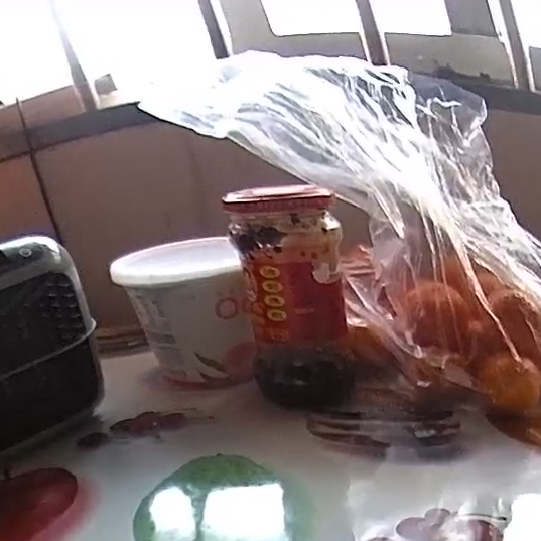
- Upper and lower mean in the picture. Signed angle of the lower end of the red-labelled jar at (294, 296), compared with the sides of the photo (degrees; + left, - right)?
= -6
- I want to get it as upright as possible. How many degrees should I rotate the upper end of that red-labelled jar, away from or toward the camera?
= Turn it away from the camera by 1 deg
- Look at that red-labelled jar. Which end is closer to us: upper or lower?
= Upper
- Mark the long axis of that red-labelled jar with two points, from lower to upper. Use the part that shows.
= (304, 408) and (279, 185)
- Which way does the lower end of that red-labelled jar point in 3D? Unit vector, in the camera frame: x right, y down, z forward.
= x=0.09, y=0.96, z=0.25
